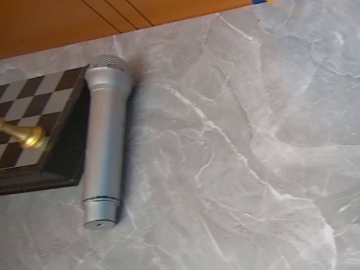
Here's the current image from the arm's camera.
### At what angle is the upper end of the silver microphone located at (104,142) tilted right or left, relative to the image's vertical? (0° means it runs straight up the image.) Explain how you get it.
Ends: upper (110,54); lower (98,229)
Result: Right by 4 deg.

